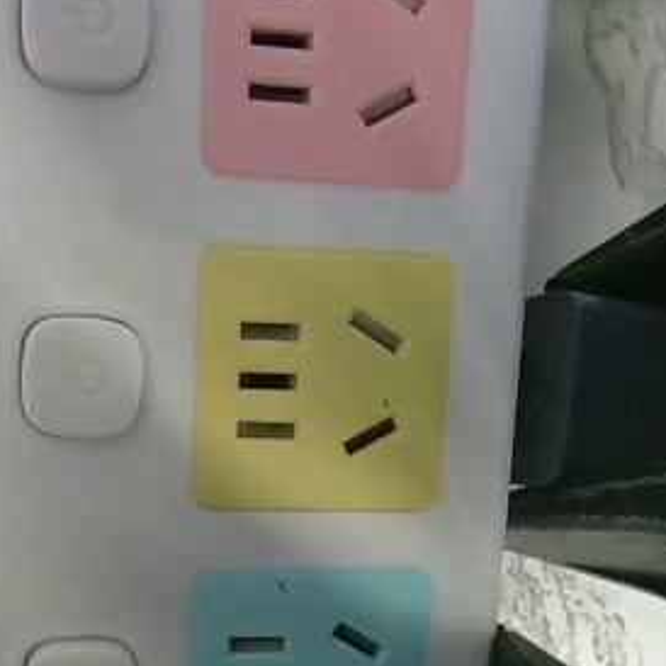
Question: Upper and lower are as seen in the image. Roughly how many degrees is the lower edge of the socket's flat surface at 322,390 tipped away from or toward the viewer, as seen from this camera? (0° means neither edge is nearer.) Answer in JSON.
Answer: {"direction": "away", "degrees": 3}

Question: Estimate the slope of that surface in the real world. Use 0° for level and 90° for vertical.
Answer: 6°.

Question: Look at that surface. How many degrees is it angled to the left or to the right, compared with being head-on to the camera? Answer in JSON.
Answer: {"direction": "right", "degrees": 16}

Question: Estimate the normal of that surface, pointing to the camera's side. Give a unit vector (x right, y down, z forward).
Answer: (0.28, -0.01, -0.96)

